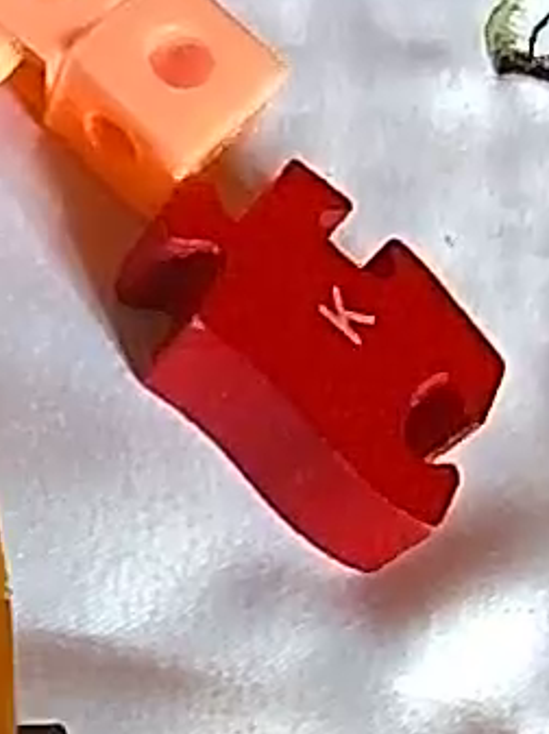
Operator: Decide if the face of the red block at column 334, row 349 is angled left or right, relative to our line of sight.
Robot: right
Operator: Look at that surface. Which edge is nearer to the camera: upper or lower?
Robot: the lower edge
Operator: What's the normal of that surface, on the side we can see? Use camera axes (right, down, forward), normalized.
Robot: (0.47, -0.44, -0.77)
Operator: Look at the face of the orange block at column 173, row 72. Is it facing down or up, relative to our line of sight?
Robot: up
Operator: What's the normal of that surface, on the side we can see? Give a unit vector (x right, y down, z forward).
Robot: (0.32, -0.23, -0.92)
